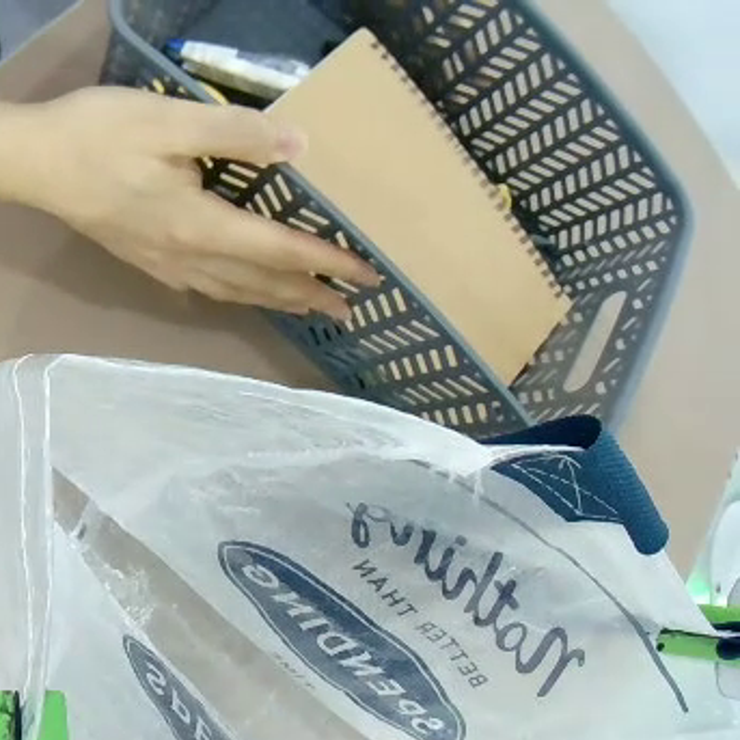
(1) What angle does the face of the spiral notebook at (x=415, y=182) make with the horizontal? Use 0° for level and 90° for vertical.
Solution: 10 degrees
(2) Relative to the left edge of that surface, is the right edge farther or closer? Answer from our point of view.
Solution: Farther
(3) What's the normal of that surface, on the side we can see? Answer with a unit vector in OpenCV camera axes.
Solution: x=0.54, y=0.02, z=-0.84
